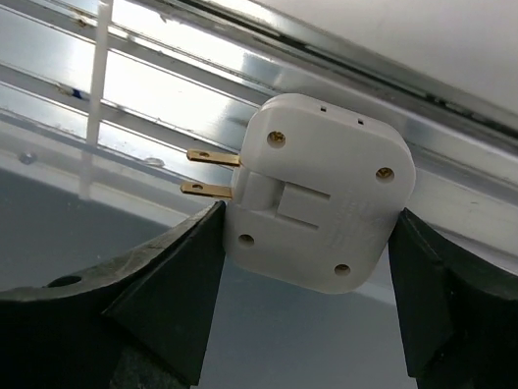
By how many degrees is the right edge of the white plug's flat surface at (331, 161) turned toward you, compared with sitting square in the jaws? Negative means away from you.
2
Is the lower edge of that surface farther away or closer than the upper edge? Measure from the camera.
Farther away.
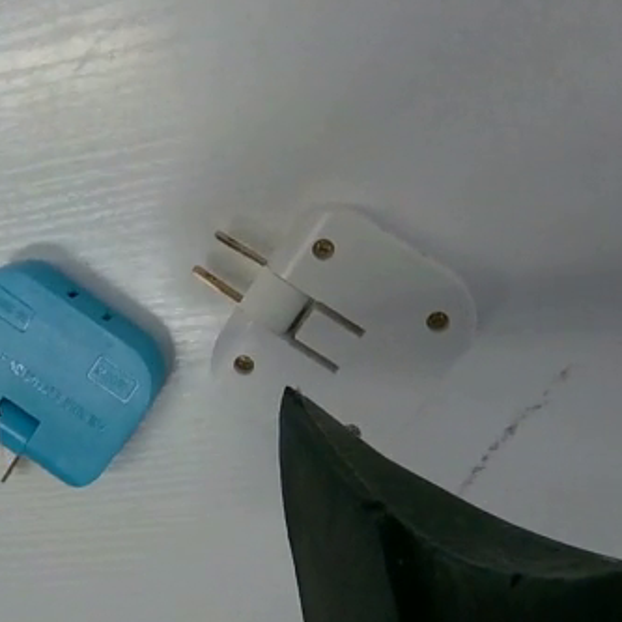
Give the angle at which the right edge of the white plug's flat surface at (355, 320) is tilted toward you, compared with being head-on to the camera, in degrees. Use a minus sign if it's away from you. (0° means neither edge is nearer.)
0
